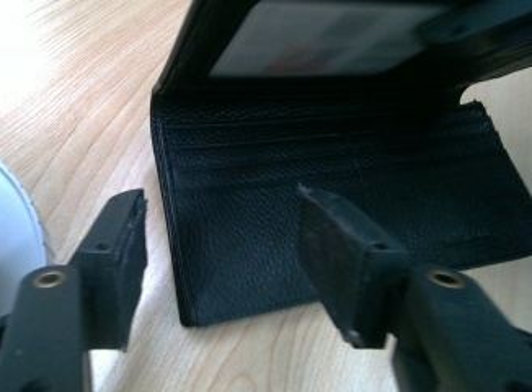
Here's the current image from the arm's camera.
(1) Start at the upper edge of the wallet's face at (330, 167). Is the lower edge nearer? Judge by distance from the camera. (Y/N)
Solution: Y
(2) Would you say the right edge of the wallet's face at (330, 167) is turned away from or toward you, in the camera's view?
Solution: away from me
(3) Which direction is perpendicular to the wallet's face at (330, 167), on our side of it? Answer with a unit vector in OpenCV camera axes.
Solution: x=0.34, y=-0.37, z=-0.86
